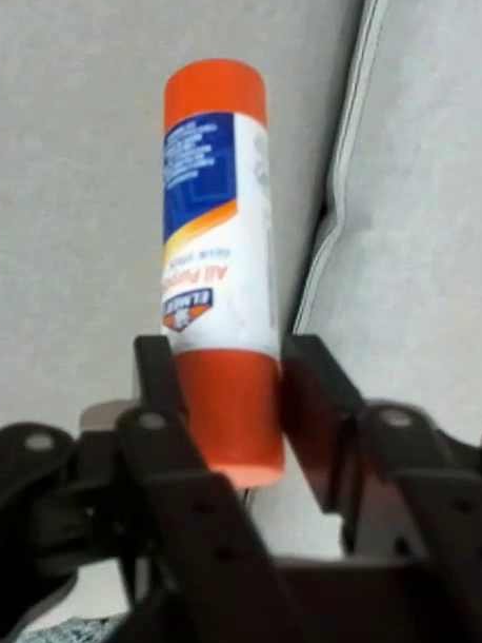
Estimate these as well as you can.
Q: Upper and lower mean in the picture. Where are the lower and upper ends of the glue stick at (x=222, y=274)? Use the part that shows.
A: (x=235, y=487) and (x=210, y=59)
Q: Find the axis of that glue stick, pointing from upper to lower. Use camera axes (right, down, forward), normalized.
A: (0.06, 0.92, -0.40)
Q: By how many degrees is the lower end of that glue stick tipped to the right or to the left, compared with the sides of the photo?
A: Right by 3 degrees.
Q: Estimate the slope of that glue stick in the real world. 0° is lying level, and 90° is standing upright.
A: 44 degrees.
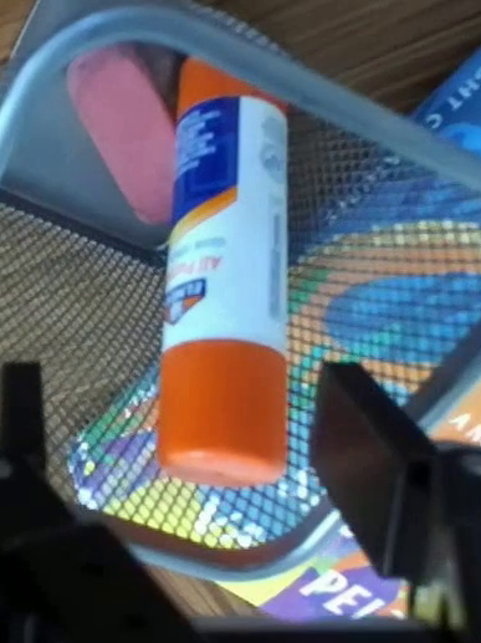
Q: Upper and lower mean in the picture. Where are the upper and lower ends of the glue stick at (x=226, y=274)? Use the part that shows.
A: (x=233, y=56) and (x=219, y=485)
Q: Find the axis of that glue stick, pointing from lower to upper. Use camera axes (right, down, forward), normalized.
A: (0.02, -0.93, 0.37)
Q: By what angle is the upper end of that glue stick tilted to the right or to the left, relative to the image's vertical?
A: Right by 2 degrees.
